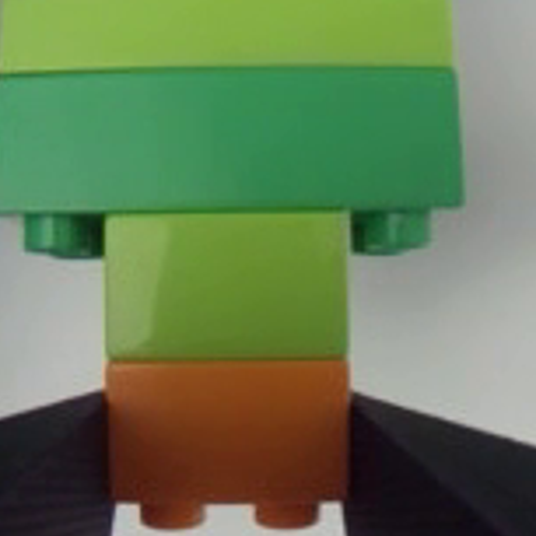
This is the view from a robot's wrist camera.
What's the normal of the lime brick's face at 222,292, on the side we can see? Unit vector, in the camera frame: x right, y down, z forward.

x=0.01, y=-0.03, z=-1.00

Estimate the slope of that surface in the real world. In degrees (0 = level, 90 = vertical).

32°

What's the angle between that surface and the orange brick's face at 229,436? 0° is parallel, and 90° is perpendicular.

4°

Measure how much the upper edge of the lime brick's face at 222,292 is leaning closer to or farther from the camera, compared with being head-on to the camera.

0°

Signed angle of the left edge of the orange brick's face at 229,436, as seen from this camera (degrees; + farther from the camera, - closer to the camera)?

3

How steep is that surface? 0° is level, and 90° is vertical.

32°

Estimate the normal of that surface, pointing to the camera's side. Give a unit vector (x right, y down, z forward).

x=0.00, y=0.05, z=-1.00

